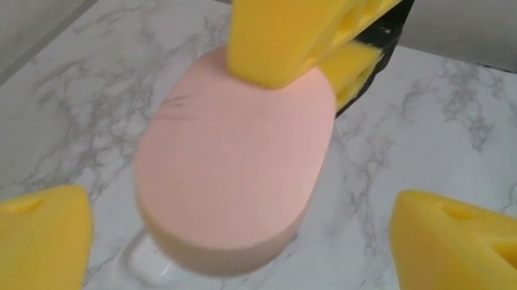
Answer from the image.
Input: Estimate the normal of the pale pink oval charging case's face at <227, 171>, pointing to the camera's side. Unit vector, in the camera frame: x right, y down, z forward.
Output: [0.09, -0.54, -0.84]
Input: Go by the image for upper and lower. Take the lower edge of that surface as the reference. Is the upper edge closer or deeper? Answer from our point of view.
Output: Deeper.
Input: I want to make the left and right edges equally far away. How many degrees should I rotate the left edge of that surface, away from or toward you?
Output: Turn it away from me by 2 degrees.
